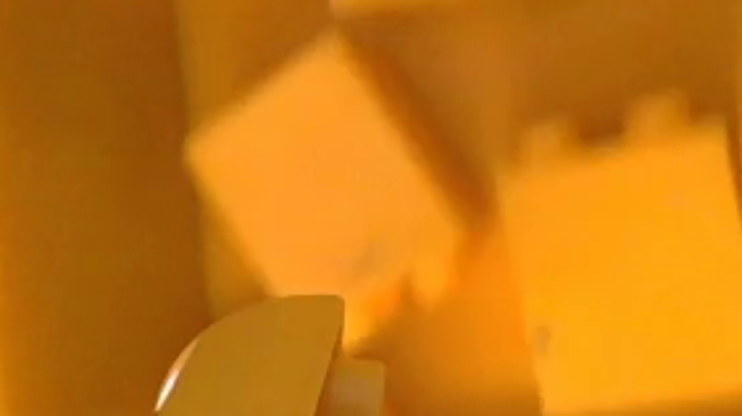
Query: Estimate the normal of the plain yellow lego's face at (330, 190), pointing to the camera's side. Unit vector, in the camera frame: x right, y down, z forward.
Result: x=-0.22, y=0.05, z=-0.97
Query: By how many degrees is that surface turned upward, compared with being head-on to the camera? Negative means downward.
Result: -2
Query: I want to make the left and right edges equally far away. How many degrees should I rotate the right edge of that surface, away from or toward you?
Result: Turn it 15° away from me.
